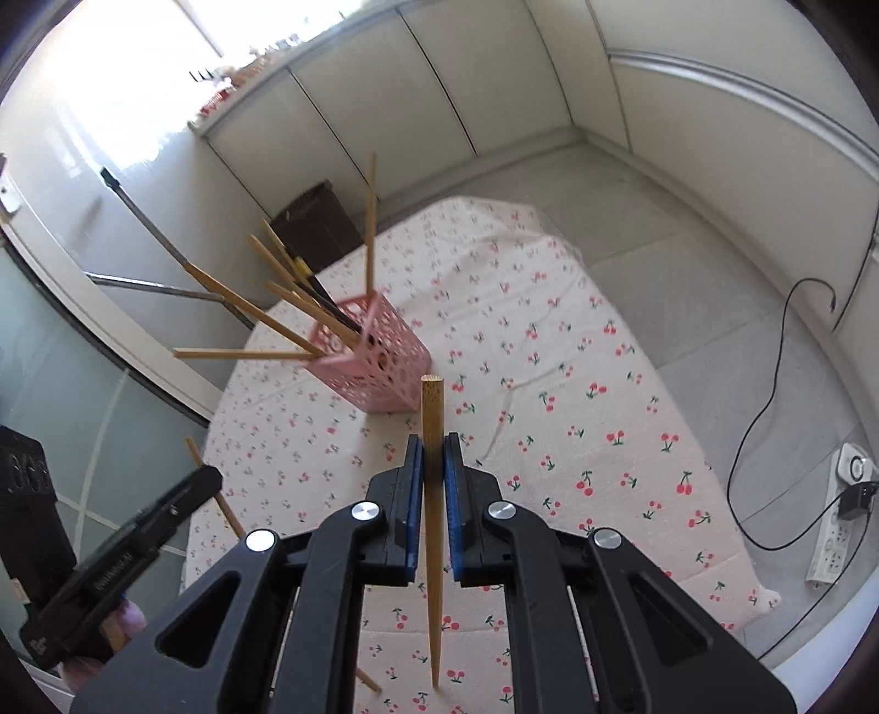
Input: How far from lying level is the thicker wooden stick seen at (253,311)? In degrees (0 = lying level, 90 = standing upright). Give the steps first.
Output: Ends: right (323,355); left (185,265)
Axis, left to right (right, down, forward): (0.70, 0.50, 0.51)
Up: (-0.42, -0.56, -0.72)
Result: 69 deg
